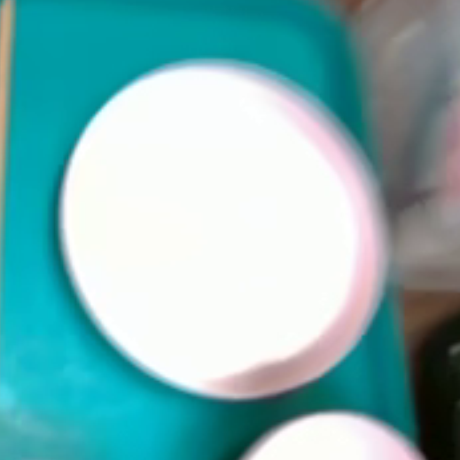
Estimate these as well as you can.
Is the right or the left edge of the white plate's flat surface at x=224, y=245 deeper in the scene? right
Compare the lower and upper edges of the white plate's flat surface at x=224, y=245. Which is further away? upper
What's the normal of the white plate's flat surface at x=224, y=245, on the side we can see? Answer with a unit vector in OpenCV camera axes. x=0.39, y=-0.33, z=-0.86
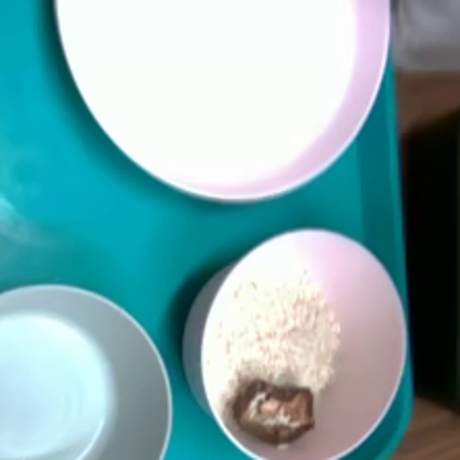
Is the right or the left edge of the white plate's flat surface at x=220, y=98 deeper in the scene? right
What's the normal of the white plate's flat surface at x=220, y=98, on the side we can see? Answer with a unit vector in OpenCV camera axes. x=0.50, y=-0.10, z=-0.86
